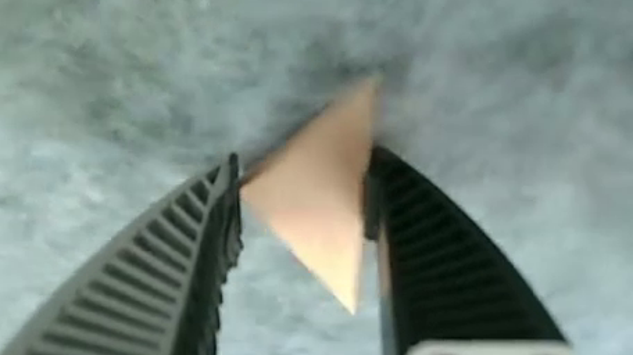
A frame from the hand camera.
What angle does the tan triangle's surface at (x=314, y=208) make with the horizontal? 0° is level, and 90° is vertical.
3 degrees
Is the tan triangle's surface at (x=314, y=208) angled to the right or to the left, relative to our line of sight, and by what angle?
right by 4 degrees
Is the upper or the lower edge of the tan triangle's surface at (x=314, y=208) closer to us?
upper
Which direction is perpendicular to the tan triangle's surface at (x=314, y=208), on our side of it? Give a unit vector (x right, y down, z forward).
x=0.06, y=0.54, z=-0.84
